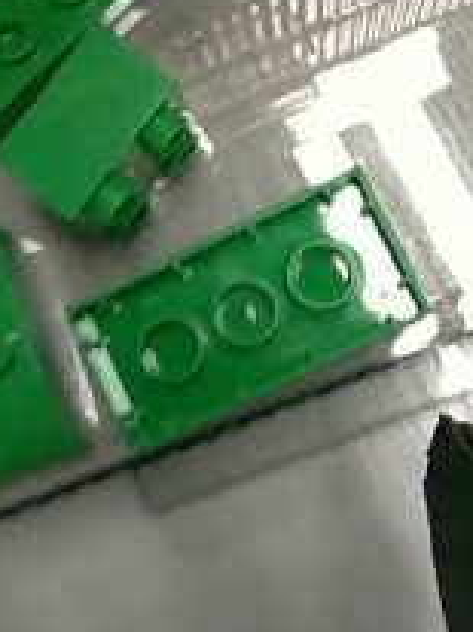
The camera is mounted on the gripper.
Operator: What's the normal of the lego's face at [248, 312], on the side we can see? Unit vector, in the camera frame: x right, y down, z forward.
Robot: x=-0.11, y=-0.09, z=-0.99
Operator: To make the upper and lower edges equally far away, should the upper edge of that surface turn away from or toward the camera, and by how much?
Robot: Turn it 5 degrees toward the camera
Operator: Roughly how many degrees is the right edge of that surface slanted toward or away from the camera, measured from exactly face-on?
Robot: 6 degrees toward
